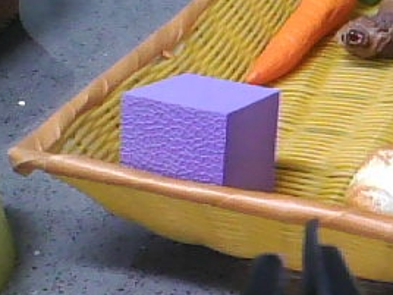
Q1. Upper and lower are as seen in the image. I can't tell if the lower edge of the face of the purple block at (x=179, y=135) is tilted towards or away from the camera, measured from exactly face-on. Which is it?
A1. Away

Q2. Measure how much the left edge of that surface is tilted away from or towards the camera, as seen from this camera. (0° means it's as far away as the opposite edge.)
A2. Away by 34°

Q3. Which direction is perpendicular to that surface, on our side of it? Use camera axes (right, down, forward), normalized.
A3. x=-0.53, y=0.19, z=-0.82

